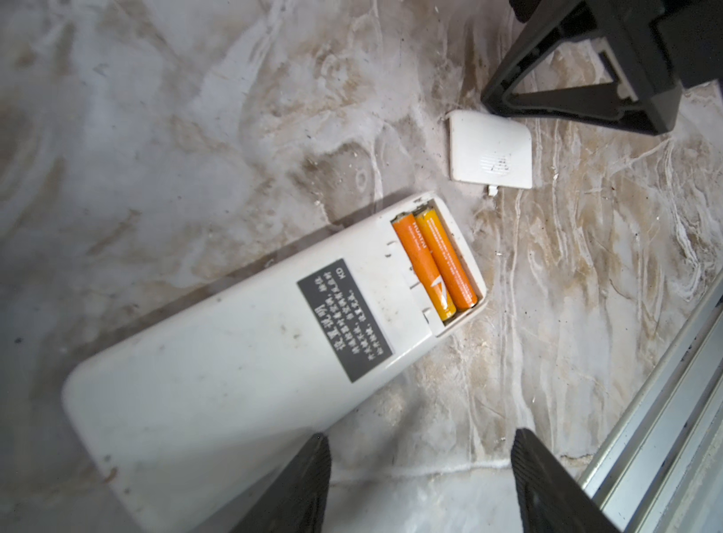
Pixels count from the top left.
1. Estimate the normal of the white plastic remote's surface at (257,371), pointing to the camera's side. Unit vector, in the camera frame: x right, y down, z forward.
(0.17, -0.15, -0.97)
